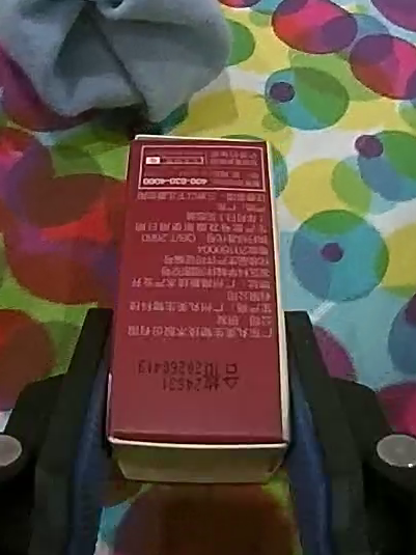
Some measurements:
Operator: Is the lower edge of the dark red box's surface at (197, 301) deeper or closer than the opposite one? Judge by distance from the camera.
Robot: Closer
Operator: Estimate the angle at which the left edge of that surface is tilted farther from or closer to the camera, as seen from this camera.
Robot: 0°
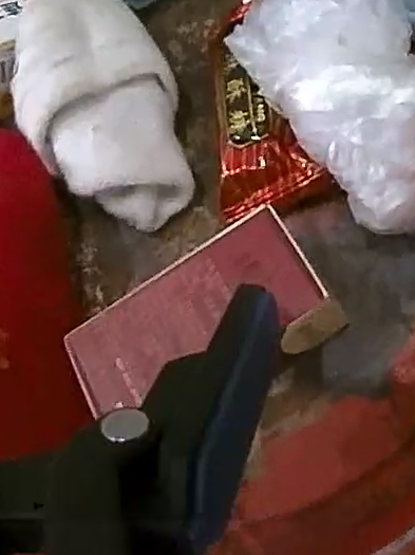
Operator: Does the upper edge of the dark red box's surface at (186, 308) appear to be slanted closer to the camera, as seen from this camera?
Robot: Nope
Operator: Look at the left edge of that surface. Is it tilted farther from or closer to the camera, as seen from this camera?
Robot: Farther
